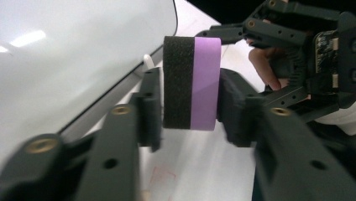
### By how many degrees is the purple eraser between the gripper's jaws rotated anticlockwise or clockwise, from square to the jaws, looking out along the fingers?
Clockwise by 1 degree

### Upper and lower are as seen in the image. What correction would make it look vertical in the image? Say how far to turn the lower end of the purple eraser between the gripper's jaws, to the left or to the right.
Turn it right by 2 degrees

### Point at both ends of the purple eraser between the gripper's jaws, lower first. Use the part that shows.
(x=203, y=129) and (x=206, y=37)

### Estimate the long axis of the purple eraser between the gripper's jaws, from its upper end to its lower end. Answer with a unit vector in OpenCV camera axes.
[-0.01, 0.98, 0.21]

